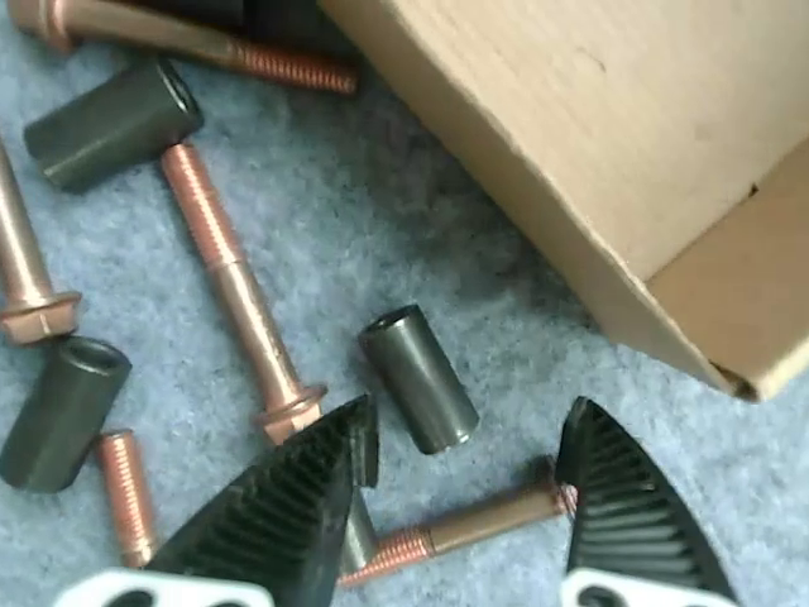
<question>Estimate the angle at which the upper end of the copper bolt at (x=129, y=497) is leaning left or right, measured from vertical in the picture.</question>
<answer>10° left.</answer>
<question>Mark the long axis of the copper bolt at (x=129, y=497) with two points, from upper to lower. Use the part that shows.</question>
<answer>(x=117, y=431) and (x=142, y=566)</answer>
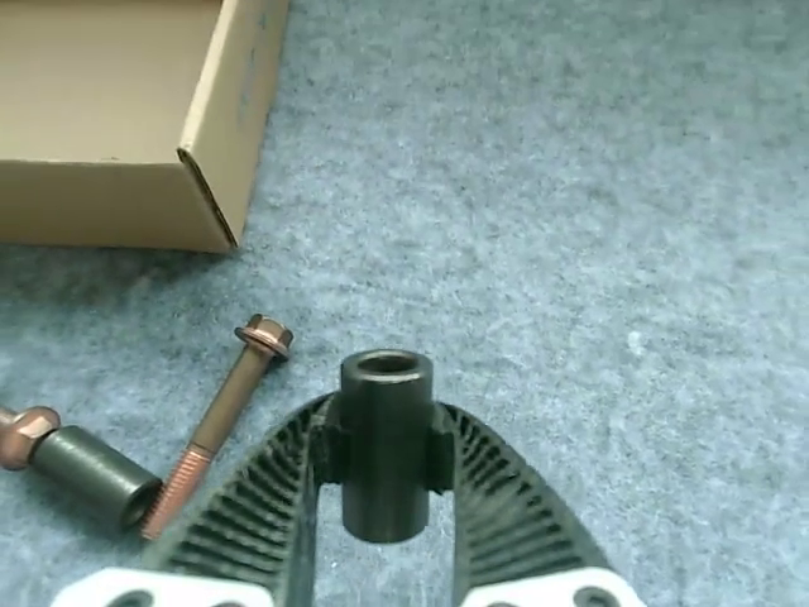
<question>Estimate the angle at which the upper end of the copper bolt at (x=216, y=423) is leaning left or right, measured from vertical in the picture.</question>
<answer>30° right.</answer>
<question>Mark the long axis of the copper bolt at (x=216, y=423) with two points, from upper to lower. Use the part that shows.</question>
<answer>(x=276, y=321) and (x=149, y=540)</answer>
